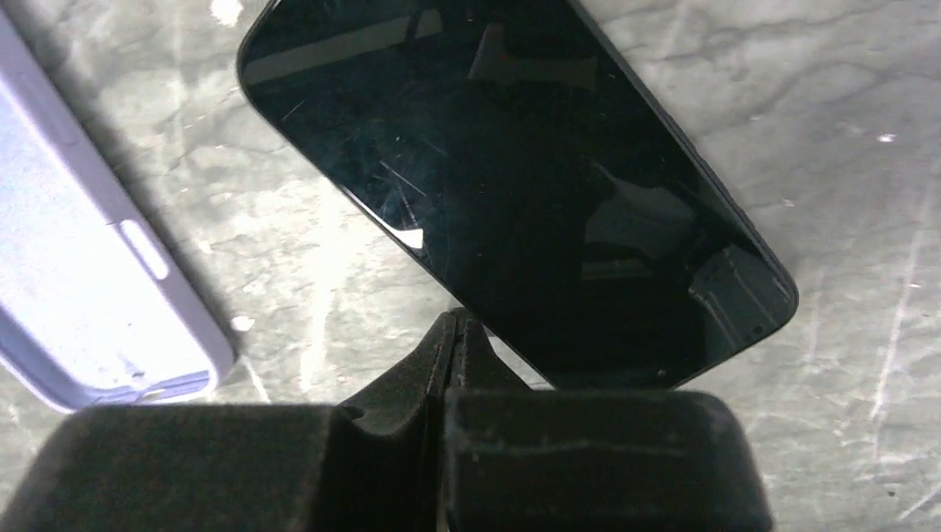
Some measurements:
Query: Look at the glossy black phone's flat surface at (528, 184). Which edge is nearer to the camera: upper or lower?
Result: Upper
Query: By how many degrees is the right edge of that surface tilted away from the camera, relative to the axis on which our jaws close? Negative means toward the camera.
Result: -5
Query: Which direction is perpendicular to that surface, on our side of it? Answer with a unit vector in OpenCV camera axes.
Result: [-0.10, 0.47, -0.87]
